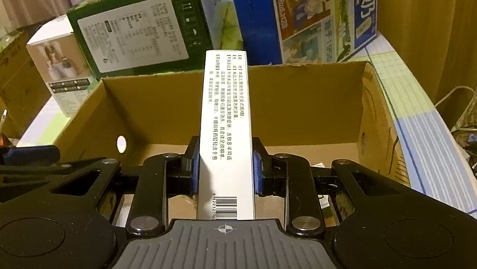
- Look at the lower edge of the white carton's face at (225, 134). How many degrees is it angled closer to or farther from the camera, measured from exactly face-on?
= 30 deg closer to the camera
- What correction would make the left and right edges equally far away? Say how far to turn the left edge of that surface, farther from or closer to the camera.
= 0 deg
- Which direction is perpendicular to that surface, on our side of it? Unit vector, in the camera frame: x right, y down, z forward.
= (0.04, -0.50, -0.87)
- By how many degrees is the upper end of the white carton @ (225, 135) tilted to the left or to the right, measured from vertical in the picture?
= 2 deg to the right
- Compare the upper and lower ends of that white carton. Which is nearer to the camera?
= The lower end
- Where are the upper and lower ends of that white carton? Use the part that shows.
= (227, 50) and (222, 219)
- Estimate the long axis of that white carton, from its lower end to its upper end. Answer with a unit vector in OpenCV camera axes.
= (0.00, -0.87, 0.50)
